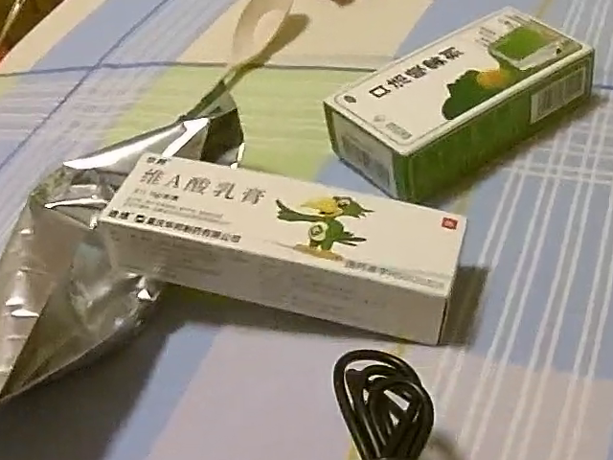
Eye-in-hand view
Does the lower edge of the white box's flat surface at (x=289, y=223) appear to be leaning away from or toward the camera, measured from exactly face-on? toward the camera
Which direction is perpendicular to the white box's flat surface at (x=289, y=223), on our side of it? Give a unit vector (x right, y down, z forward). [-0.04, -0.64, -0.77]
